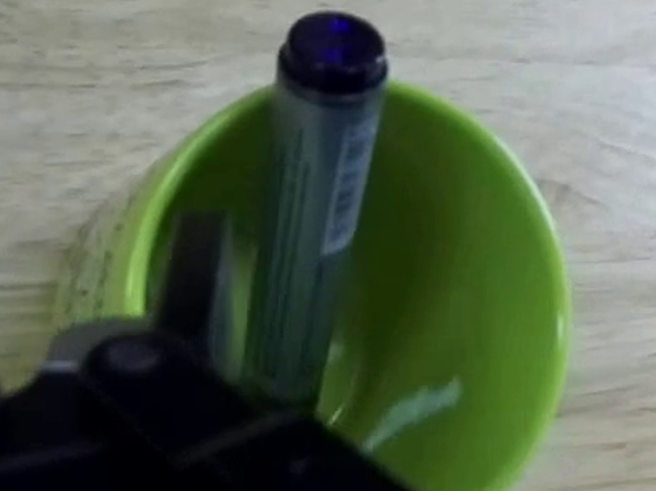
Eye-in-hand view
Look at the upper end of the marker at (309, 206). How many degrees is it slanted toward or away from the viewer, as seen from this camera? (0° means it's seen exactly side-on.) toward the viewer by 45 degrees
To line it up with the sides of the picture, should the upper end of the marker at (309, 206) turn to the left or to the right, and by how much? turn it to the left by 10 degrees
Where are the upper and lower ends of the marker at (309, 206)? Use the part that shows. (344, 14) and (273, 403)
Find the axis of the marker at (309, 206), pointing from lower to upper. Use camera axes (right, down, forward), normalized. x=0.14, y=-0.69, z=-0.71
